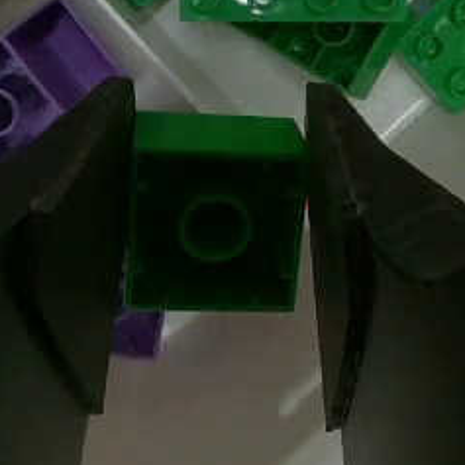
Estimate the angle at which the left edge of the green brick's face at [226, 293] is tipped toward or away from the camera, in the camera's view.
Toward by 3 degrees
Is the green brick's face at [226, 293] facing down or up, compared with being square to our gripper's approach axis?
Up
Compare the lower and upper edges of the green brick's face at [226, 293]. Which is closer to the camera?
Upper
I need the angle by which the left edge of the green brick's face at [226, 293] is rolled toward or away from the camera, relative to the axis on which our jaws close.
Toward by 5 degrees
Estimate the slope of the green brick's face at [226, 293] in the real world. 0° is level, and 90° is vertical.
4 degrees
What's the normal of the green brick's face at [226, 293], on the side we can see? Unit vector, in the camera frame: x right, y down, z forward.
(0.05, 0.40, -0.91)
